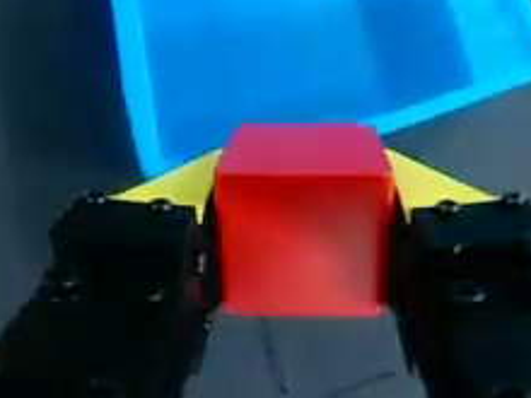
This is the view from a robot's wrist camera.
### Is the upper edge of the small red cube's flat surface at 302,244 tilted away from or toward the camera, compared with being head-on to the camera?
Toward

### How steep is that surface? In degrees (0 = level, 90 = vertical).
25 degrees

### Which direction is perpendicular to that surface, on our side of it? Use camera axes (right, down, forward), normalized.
x=-0.05, y=0.39, z=-0.92

